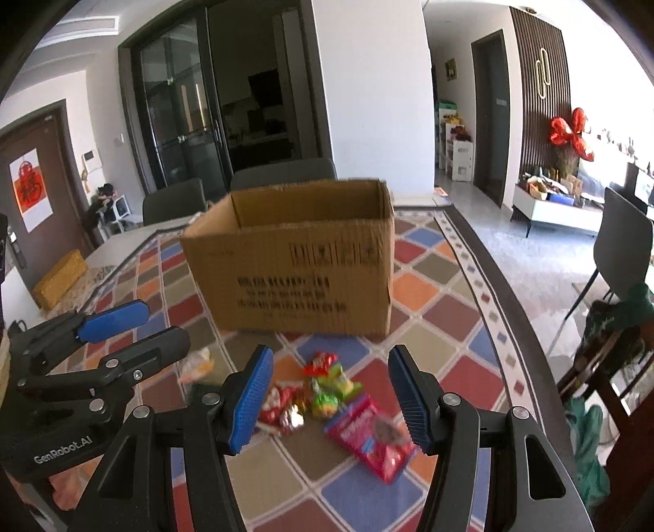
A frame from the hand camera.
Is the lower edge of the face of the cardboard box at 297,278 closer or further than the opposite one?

Further.

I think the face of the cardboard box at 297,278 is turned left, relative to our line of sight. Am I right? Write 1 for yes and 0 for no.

1

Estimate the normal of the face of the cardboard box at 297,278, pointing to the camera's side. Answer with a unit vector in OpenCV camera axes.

x=-0.15, y=0.58, z=-0.80

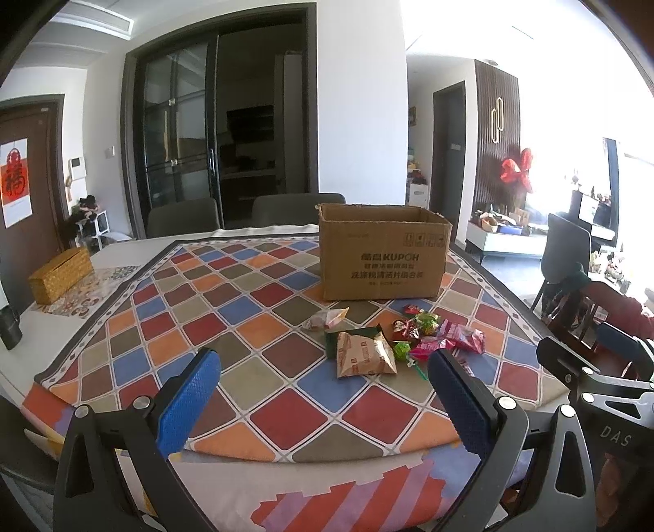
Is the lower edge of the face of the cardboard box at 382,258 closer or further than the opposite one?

Further.

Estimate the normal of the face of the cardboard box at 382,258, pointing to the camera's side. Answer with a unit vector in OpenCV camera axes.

x=0.03, y=0.43, z=-0.90

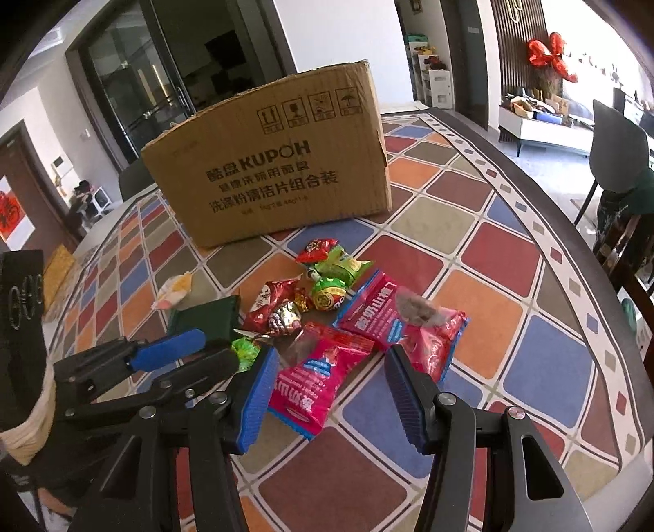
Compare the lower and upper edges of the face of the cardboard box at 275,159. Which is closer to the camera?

Upper.

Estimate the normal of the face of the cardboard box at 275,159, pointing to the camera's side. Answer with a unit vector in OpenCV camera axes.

x=-0.03, y=0.75, z=-0.67

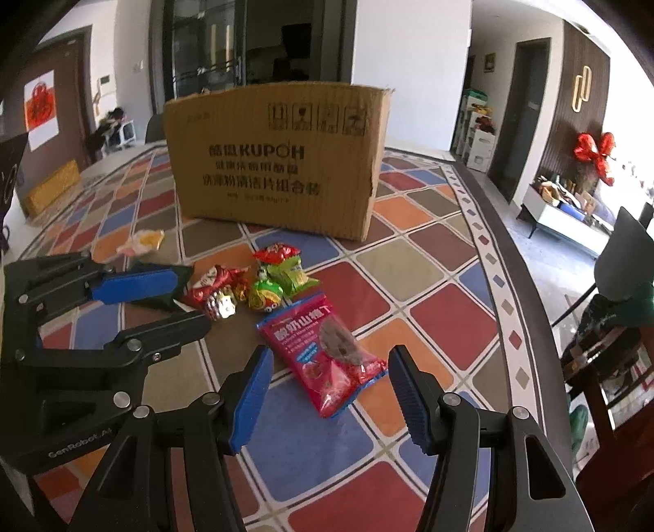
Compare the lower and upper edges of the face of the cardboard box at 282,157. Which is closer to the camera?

Upper.

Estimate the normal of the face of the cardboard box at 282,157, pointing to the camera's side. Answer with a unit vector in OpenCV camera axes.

x=-0.25, y=0.66, z=-0.71

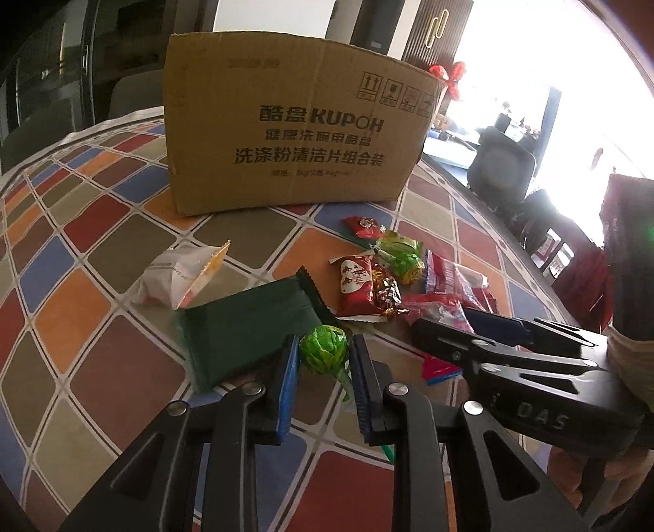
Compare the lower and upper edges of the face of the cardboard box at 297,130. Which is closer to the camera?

Upper.

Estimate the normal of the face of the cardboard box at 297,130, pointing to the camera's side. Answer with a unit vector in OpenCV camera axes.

x=0.36, y=0.75, z=-0.55

